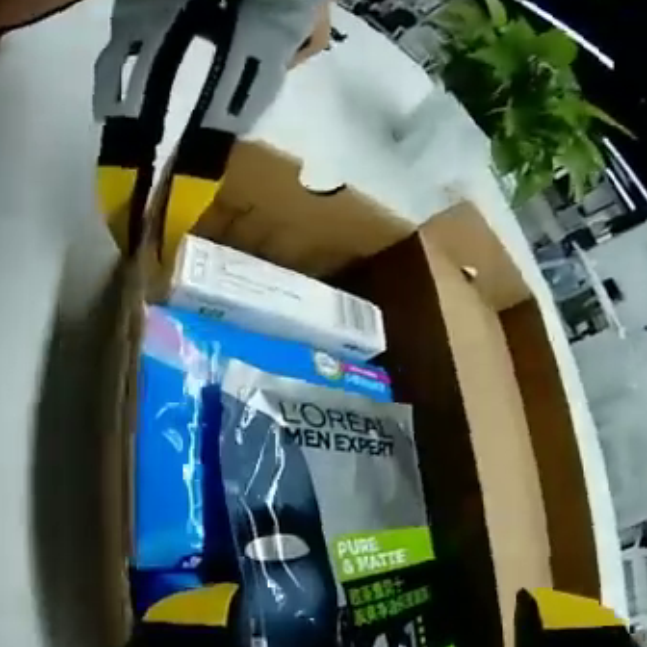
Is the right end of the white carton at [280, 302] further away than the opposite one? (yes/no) yes
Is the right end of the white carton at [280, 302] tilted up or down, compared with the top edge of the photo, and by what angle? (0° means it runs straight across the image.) down by 17 deg
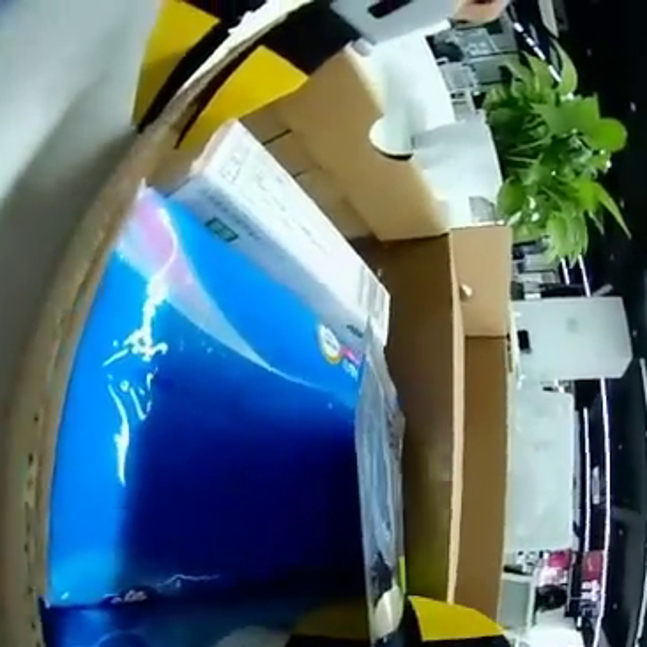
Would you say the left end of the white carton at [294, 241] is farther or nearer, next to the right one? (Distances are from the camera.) nearer
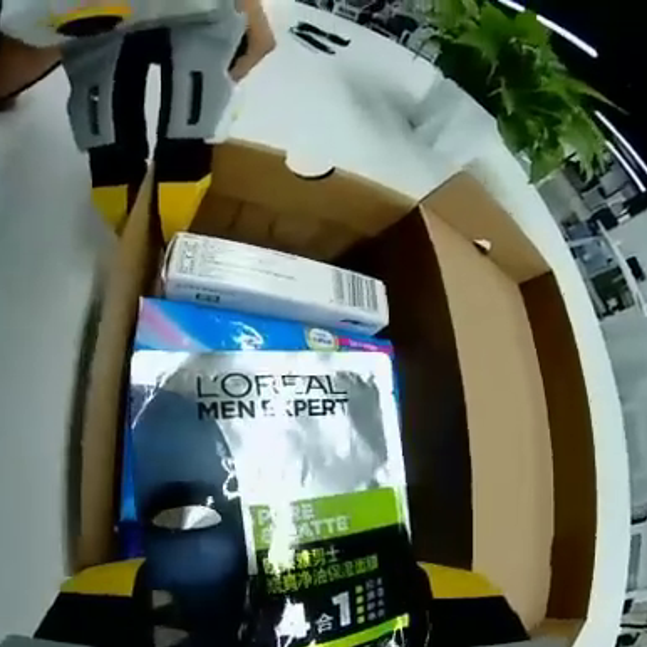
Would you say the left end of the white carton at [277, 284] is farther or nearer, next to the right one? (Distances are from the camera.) nearer
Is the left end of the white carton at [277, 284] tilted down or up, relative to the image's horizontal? up
